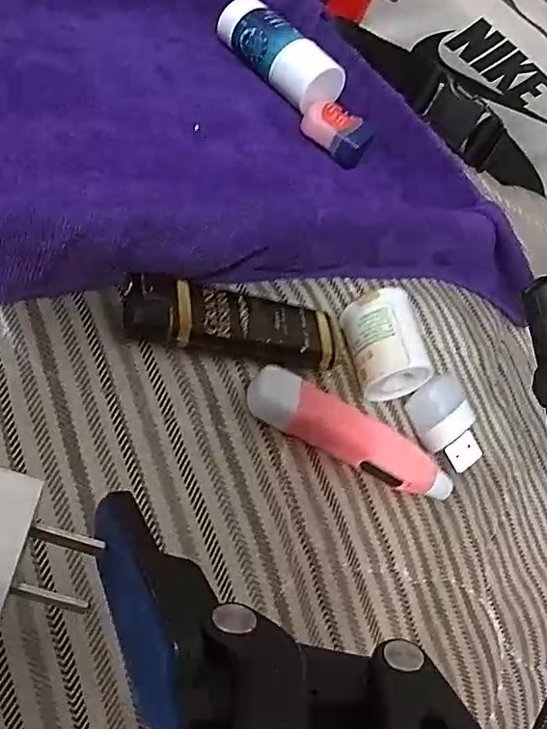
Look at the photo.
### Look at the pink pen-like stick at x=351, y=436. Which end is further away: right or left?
right

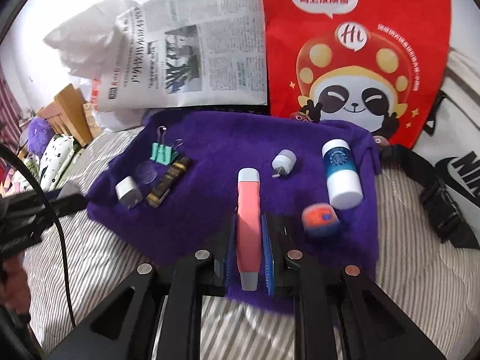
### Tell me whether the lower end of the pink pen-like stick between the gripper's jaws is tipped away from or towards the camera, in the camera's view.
towards

